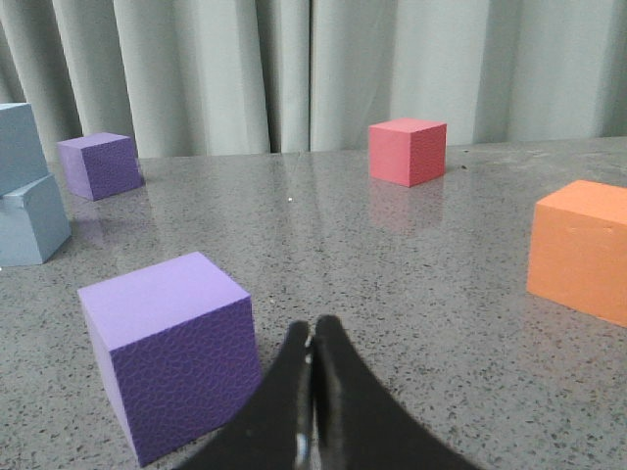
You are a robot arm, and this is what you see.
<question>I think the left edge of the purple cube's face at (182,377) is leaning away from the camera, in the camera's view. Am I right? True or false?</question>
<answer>false</answer>
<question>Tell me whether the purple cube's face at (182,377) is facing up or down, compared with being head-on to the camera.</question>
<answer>down</answer>
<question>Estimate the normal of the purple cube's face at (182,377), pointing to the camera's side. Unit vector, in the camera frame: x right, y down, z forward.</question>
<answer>(0.58, 0.27, -0.77)</answer>
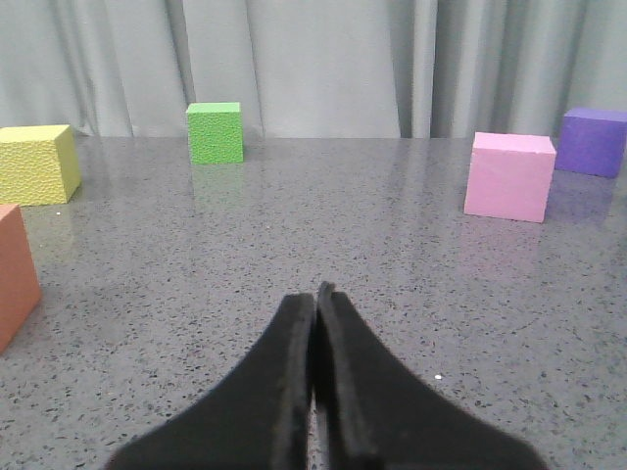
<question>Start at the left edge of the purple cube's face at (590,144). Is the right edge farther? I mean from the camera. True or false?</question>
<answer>false</answer>
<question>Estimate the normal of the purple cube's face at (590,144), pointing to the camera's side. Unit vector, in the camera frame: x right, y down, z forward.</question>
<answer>(-0.61, 0.34, -0.72)</answer>
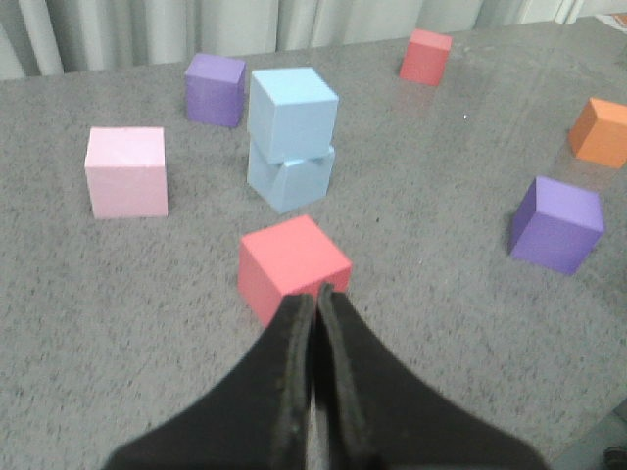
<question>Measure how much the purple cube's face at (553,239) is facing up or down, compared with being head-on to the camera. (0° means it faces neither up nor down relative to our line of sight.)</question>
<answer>39 deg down</answer>
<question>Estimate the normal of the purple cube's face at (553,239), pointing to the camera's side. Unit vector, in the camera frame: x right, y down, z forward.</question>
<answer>(-0.35, 0.62, -0.70)</answer>
